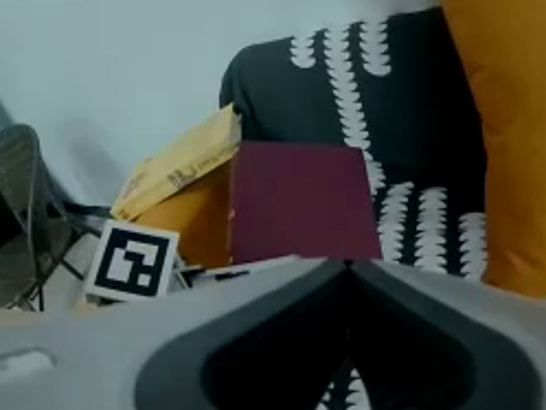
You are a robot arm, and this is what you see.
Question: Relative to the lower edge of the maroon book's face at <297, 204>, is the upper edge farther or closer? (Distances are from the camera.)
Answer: farther

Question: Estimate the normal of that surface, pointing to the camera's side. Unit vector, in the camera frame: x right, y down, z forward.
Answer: x=0.03, y=-0.41, z=-0.91

